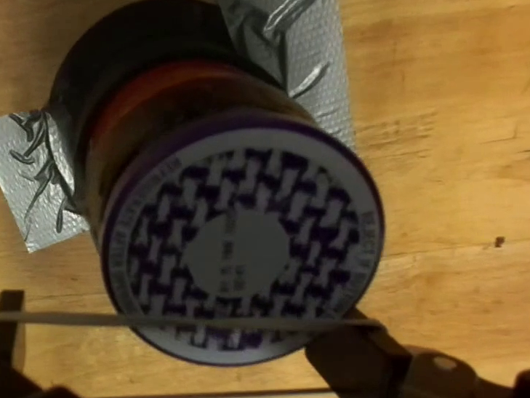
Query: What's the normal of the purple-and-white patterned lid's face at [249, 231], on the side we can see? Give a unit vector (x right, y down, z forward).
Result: (0.28, 0.41, -0.87)
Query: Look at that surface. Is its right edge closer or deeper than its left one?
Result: Deeper.
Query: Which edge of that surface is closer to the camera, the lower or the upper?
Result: Upper.
